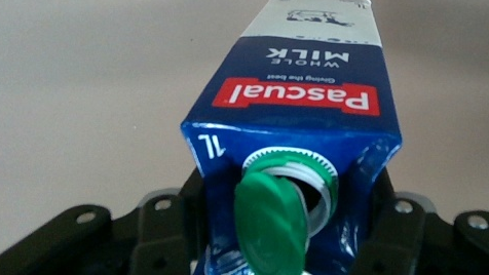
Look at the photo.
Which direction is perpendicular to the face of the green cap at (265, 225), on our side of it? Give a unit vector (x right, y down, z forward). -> x=-0.62, y=0.27, z=-0.74
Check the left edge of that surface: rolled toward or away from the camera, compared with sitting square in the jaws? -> Away from the camera
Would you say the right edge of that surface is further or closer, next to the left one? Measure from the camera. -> Closer
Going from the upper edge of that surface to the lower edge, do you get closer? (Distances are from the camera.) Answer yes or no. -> No
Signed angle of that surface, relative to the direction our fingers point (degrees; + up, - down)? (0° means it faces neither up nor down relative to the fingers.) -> 2
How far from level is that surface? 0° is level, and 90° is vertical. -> 27 degrees
